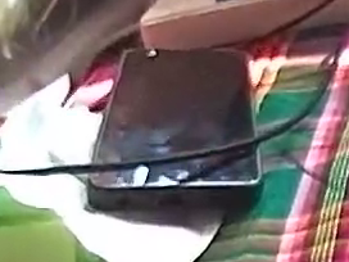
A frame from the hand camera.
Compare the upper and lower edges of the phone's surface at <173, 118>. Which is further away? upper
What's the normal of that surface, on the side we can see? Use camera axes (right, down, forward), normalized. x=0.03, y=-0.91, z=-0.42
